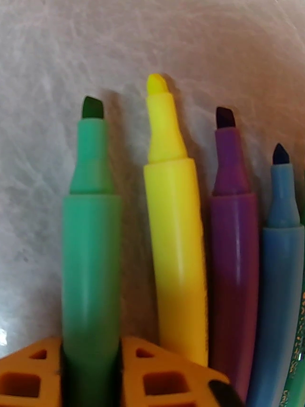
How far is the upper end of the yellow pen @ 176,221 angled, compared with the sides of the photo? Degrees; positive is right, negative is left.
-6
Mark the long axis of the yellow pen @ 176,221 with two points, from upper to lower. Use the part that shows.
154,74 and 183,368
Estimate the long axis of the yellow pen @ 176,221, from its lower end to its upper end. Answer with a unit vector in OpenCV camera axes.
(-0.12, -0.99, 0.02)
